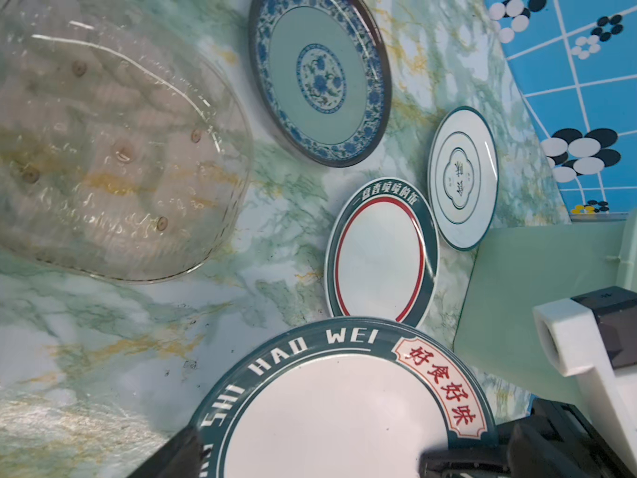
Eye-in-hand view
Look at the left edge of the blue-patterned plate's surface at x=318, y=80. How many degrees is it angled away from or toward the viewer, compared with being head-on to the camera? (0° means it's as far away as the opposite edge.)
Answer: 37° toward the viewer.
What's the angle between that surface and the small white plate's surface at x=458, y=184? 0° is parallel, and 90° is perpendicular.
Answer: 1°.
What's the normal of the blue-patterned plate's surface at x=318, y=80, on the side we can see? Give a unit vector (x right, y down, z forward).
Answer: x=0.58, y=0.04, z=-0.82
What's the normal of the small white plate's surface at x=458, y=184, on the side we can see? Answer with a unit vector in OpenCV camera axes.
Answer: x=0.56, y=0.04, z=-0.83
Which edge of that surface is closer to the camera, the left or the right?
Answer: The left edge.
